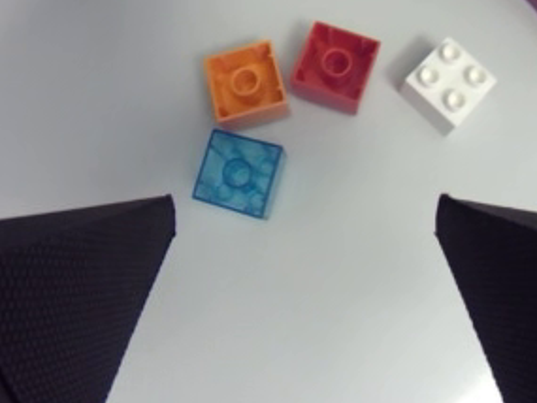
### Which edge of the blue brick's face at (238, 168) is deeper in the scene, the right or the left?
Left.

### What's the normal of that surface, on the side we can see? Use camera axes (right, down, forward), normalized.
[-0.12, -0.02, -0.99]

